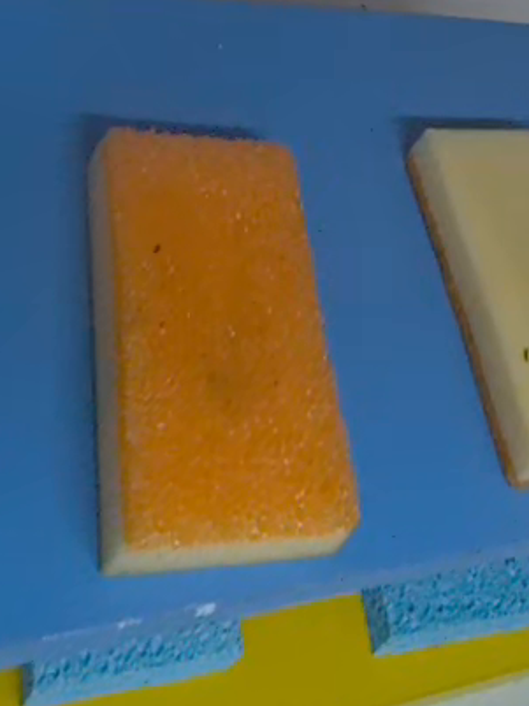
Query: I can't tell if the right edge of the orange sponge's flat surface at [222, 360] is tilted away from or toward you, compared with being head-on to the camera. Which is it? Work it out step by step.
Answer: Normal (right, down, forward): (0.39, -0.45, -0.81)
Result: Away from me.
